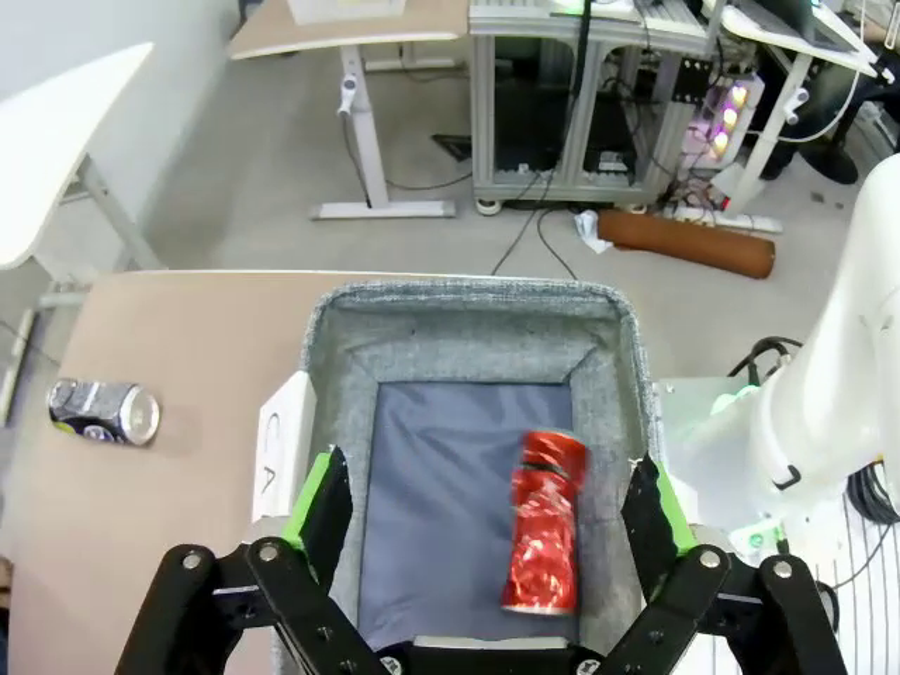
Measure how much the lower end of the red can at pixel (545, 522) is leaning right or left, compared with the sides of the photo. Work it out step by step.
Ends: lower (536, 613); upper (552, 431)
Result: Left by 5 deg
